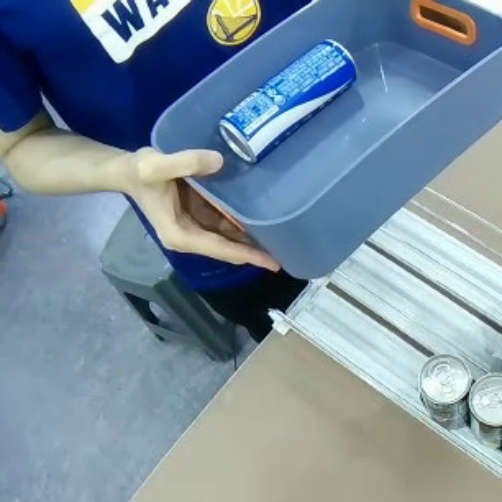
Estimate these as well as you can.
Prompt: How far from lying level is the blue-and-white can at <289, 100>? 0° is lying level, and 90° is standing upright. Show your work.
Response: Ends: right <350, 55>; left <230, 147>
Axis, left to right (right, down, forward): [0.73, -0.67, 0.09]
Up: [-0.34, -0.48, -0.81]
Result: 0°

